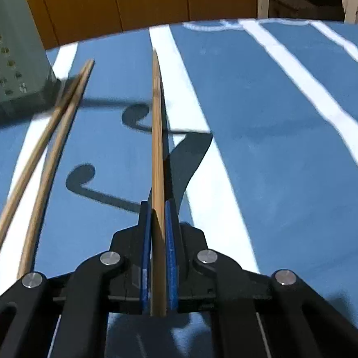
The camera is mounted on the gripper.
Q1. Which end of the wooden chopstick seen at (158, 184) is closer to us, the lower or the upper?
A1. lower

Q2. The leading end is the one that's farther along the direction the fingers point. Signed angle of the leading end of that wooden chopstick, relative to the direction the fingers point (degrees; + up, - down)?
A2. 28

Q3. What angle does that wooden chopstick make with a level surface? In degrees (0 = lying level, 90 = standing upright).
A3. 5°

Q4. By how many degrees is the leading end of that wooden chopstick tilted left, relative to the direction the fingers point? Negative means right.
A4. 1

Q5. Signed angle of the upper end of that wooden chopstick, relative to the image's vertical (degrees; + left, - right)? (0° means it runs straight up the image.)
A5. 1

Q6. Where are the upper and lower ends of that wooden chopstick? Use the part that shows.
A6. (156, 50) and (159, 316)

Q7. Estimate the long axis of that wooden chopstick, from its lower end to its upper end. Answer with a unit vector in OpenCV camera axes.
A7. [-0.06, -0.77, 0.63]

